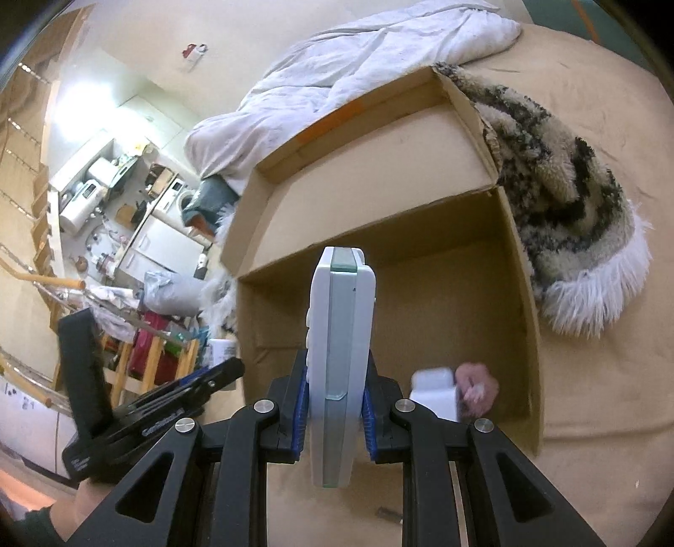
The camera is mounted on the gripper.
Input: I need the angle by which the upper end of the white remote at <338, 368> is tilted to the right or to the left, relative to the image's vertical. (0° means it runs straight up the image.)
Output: 4 degrees right
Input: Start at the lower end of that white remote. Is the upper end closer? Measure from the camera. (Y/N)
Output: Y
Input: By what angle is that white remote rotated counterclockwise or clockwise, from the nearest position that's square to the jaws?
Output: 3 degrees CW
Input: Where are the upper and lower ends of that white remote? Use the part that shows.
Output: <346, 247> and <329, 487>
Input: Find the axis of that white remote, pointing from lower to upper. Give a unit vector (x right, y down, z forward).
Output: (0.05, -0.98, -0.18)
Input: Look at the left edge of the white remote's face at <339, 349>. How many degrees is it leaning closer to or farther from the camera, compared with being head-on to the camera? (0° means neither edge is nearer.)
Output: 1 degree closer
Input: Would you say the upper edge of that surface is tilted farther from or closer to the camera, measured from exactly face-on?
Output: closer
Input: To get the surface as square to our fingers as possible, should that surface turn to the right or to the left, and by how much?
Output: 0 degrees
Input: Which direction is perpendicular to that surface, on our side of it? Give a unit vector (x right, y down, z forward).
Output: (0.00, 0.17, -0.98)
